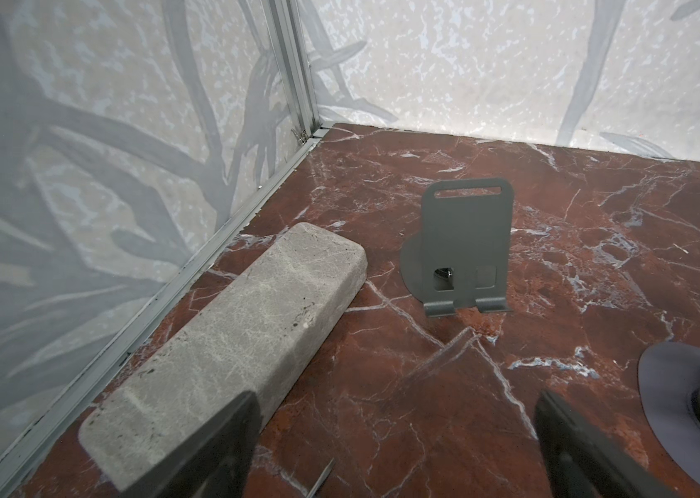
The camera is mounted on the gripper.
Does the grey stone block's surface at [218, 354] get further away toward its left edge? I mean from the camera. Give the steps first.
Normal (right, down, forward): x=-0.11, y=-0.68, z=-0.73
Result: Yes.
